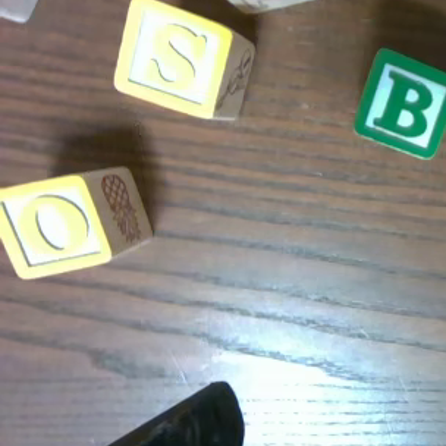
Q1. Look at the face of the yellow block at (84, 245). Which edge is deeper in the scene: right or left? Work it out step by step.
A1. Normal (right, down, forward): [-0.28, 0.20, -0.94]
Result: the left edge

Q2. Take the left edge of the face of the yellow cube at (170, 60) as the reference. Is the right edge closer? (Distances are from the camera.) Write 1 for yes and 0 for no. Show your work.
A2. Normal (right, down, forward): [-0.29, 0.20, -0.94]
Result: 1

